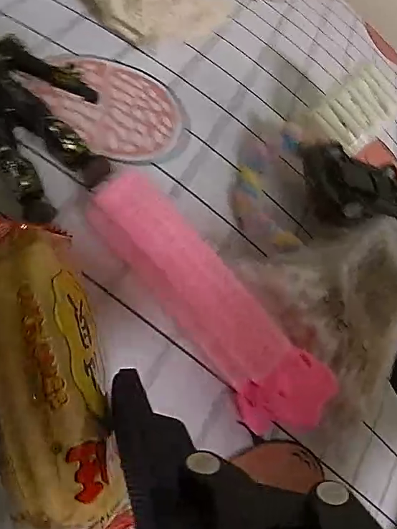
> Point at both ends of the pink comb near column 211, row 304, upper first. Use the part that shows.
column 104, row 183 and column 309, row 431
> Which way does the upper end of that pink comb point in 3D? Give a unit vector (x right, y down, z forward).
x=-0.65, y=-0.75, z=-0.09
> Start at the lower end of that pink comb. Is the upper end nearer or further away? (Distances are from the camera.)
nearer
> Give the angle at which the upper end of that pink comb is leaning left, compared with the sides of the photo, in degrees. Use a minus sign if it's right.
40
